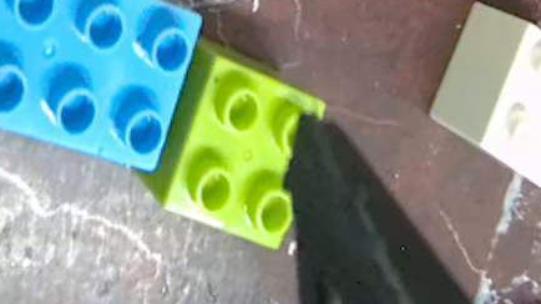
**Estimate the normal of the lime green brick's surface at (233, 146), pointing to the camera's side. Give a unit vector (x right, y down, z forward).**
x=0.52, y=0.35, z=-0.78

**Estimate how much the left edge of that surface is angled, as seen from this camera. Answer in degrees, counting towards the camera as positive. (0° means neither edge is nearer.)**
31

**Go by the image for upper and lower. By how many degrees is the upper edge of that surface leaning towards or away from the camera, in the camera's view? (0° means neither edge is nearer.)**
23 degrees towards

